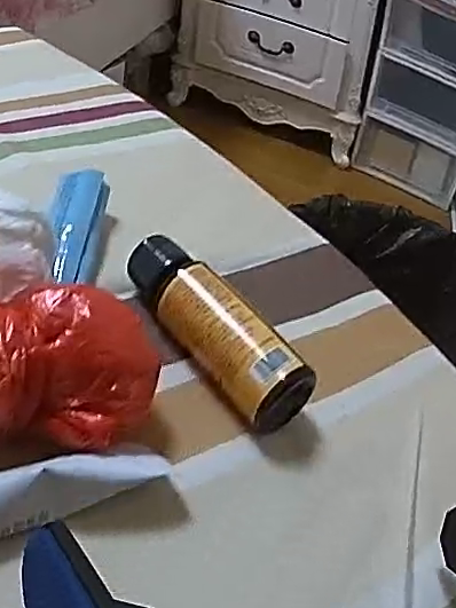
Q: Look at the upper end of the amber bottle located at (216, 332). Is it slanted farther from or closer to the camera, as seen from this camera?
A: farther from the camera
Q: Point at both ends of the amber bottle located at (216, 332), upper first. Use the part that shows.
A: (136, 247) and (291, 421)
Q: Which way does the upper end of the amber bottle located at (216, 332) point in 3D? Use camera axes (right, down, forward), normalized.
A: x=-0.62, y=-0.61, z=0.49
